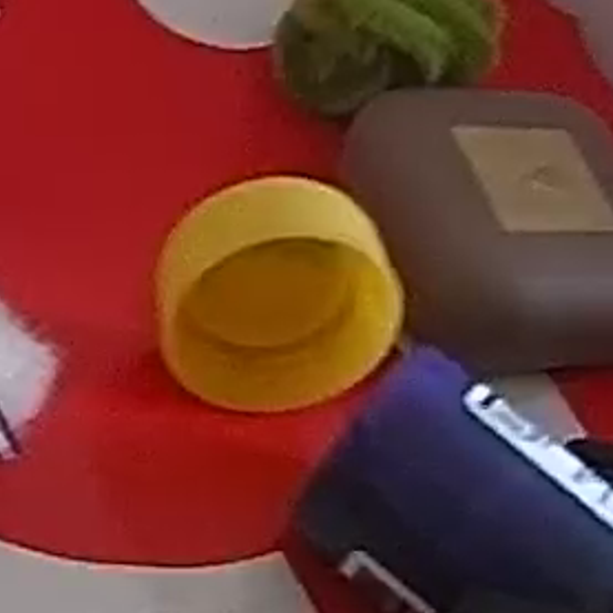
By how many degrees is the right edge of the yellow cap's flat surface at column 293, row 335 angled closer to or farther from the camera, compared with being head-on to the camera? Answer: 4° farther from the camera
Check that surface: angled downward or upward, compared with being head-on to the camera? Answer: downward
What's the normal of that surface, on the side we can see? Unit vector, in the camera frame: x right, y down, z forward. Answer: x=0.07, y=0.58, z=-0.81
